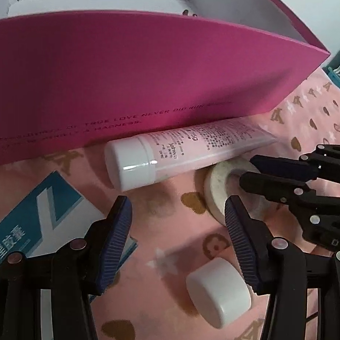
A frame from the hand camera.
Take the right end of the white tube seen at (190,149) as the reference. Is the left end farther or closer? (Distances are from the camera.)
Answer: Closer
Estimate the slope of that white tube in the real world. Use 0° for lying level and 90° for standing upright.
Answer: 4°
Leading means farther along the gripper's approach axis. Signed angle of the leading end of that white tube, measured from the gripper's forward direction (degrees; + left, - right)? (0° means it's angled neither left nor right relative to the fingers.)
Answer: -54
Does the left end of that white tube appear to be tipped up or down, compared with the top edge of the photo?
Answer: Down
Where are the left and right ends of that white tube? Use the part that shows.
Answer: (107,170) and (272,127)
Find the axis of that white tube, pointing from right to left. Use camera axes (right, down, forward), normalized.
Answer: [-0.83, 0.25, -0.50]
